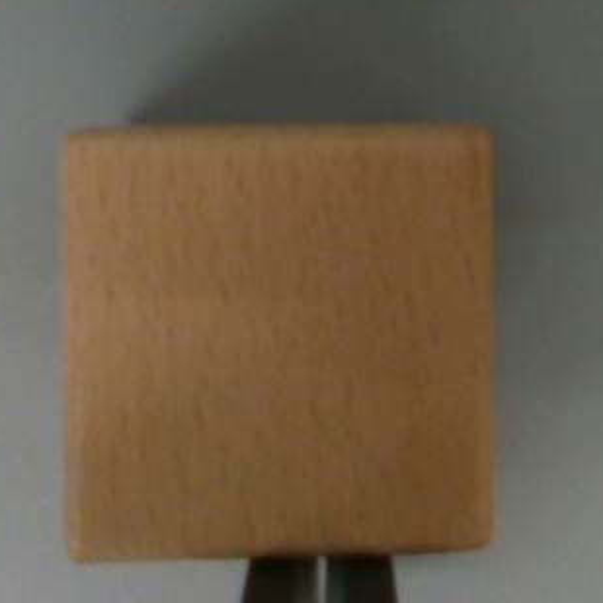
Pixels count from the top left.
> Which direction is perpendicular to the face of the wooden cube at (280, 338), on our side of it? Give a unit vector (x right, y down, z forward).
[-0.01, 0.15, -0.99]
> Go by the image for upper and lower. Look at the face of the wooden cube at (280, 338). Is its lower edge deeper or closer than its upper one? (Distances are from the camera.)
deeper
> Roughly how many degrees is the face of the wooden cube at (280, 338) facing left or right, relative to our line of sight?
1° left
